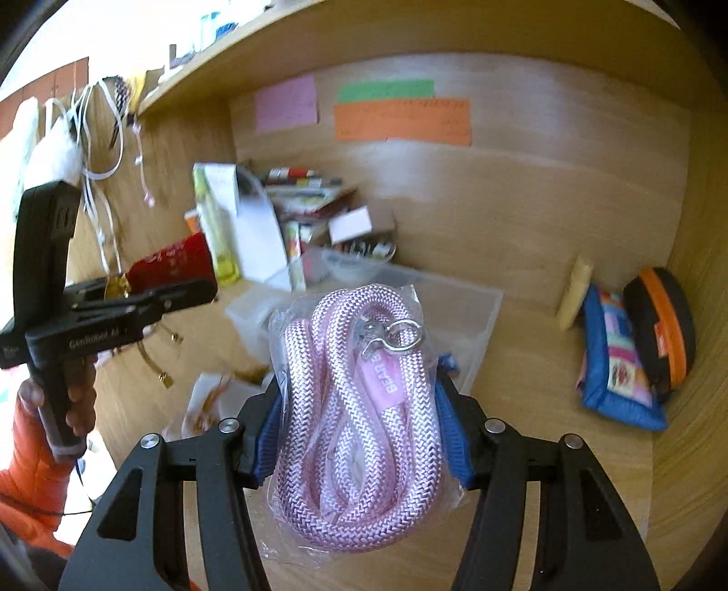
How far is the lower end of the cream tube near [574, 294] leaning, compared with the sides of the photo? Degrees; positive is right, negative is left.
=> -20
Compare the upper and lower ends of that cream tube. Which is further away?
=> lower
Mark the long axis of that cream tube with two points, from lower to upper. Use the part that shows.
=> [560, 330] and [586, 258]
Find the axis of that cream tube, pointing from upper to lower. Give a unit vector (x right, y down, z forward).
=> (0.08, 0.81, 0.58)
